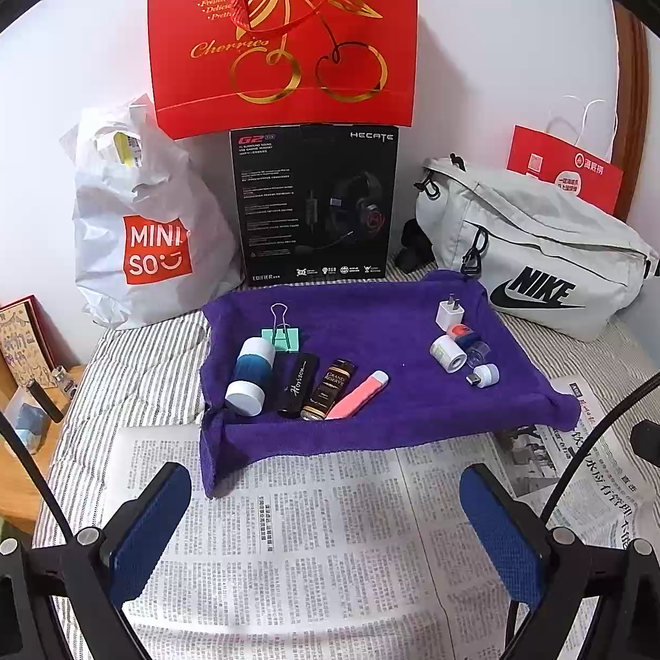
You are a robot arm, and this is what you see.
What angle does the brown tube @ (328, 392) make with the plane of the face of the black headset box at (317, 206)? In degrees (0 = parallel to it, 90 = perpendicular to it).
56°.
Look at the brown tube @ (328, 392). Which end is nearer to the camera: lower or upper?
The lower end.
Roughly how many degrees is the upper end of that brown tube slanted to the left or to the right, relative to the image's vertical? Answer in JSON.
{"direction": "right", "degrees": 32}
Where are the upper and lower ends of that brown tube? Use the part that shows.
(347, 360) and (308, 423)
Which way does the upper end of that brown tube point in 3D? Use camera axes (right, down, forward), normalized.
x=0.43, y=-0.57, z=0.70
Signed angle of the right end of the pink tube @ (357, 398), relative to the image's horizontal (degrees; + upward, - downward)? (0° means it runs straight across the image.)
39
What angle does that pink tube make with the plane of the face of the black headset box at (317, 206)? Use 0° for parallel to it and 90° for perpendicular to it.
36°.
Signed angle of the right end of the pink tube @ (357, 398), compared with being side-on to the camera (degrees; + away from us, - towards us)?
29
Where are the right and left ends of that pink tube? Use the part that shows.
(386, 374) and (327, 422)
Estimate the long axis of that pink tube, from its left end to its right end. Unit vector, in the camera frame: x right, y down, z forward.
x=0.72, y=-0.46, z=0.52
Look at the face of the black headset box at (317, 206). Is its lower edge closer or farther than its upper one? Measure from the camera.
Farther.
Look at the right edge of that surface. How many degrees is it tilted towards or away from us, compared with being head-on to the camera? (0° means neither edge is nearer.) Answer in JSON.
{"direction": "away", "degrees": 7}
